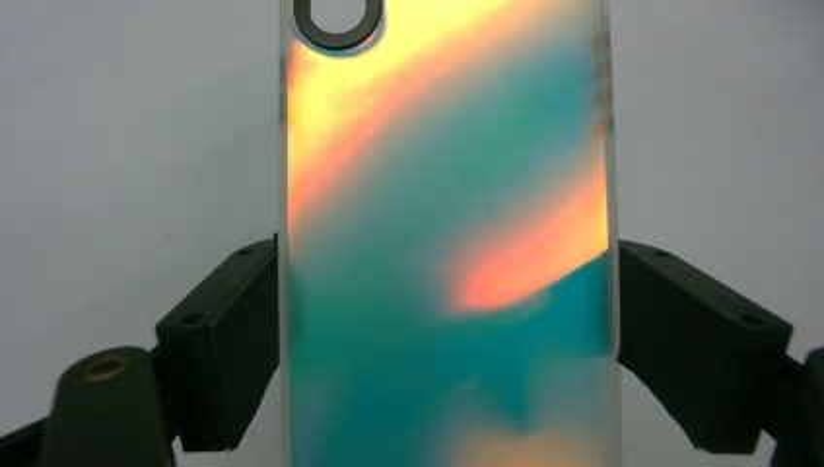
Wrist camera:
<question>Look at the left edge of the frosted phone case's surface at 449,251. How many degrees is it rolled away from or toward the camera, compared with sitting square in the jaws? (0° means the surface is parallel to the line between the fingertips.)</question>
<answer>Toward by 3 degrees.</answer>
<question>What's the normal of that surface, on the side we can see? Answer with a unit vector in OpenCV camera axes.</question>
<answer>[0.05, -0.03, -1.00]</answer>
